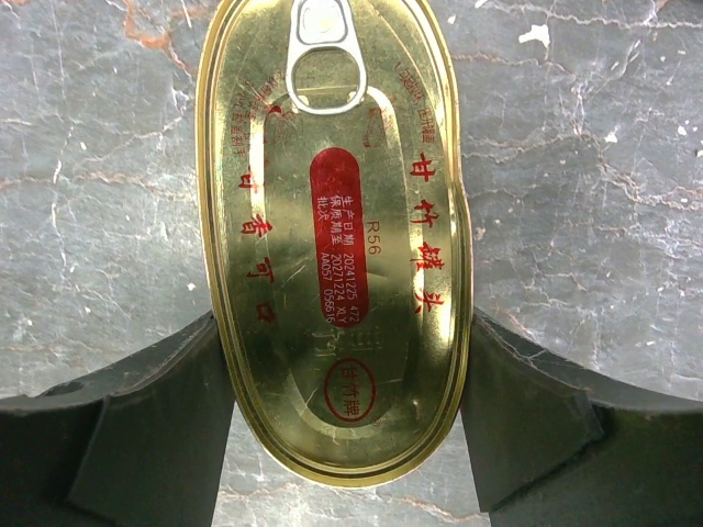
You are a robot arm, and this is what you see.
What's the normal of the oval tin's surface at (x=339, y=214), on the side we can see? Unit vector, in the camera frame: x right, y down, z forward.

[-0.02, 0.12, -0.99]

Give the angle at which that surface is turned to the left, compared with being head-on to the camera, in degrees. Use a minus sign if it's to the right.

3

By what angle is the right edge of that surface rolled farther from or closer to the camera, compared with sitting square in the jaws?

Closer by 2 deg

